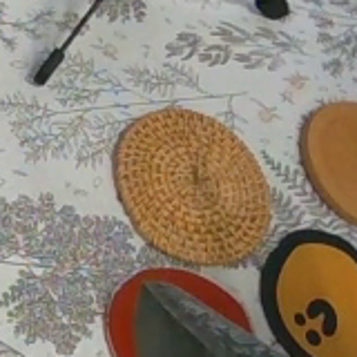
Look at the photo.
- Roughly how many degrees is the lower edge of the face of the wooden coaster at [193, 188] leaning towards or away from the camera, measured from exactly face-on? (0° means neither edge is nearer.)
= 30° towards the camera
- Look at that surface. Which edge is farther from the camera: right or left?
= The right edge
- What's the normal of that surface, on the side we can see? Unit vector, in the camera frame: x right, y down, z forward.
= (0.46, -0.45, -0.76)
